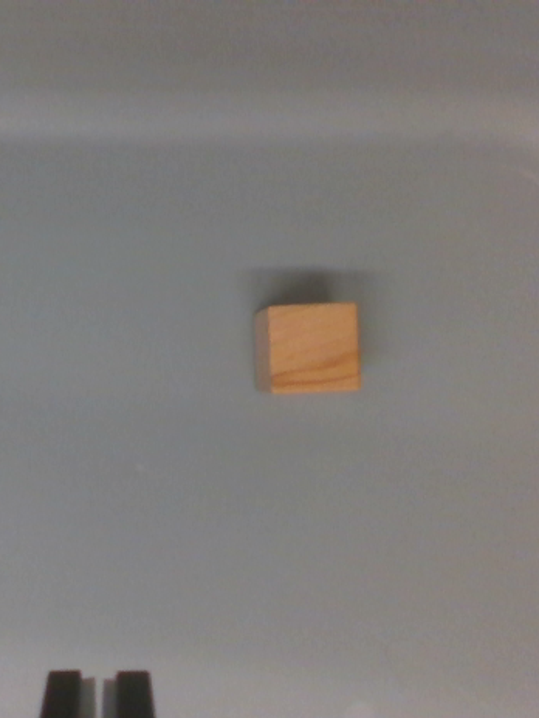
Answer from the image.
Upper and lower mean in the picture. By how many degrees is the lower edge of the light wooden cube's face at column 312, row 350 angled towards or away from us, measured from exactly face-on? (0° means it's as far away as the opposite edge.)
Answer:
towards us by 1°
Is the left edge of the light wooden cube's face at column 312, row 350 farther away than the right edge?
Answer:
no
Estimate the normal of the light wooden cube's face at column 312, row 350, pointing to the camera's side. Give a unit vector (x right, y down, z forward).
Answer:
(0.18, -0.02, -0.98)
